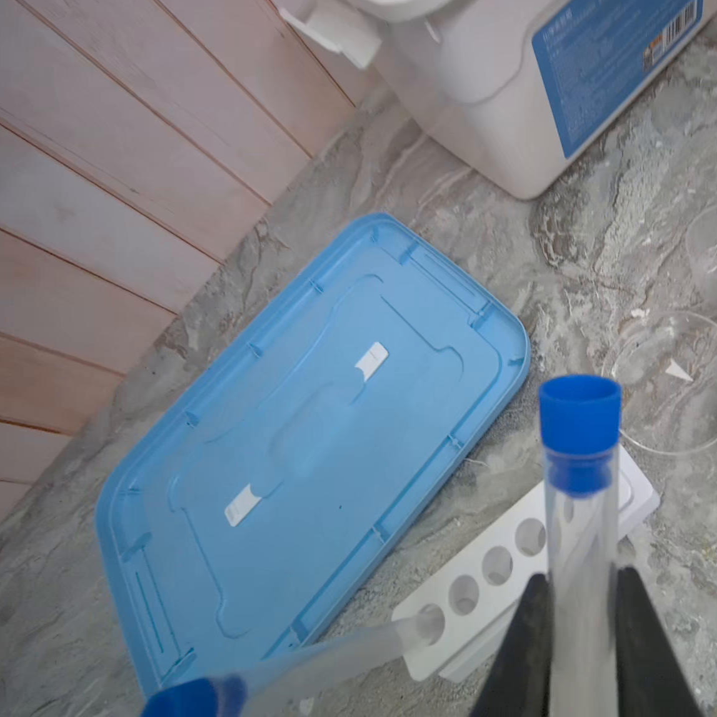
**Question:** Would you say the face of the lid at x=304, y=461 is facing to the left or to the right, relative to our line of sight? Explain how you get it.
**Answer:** Normal (right, down, forward): x=-0.63, y=-0.38, z=-0.67
Result: left

